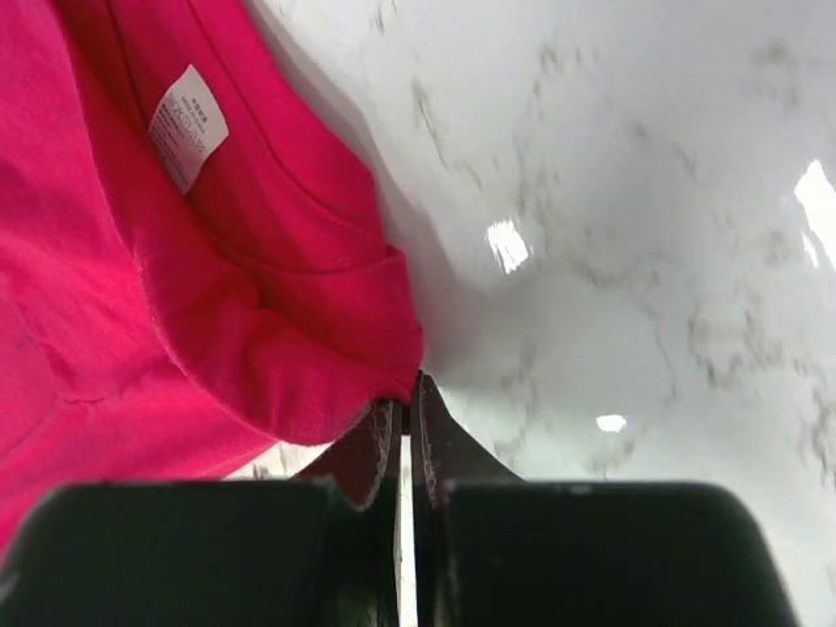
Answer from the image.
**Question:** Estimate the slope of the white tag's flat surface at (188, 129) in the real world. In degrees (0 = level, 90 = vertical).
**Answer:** 10°

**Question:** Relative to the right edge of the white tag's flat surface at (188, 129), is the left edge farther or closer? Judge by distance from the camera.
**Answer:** farther

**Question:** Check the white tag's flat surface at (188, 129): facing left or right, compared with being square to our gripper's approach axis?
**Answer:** left

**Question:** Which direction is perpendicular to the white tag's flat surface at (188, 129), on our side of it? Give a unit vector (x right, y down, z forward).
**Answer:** [-0.33, 0.32, -0.89]

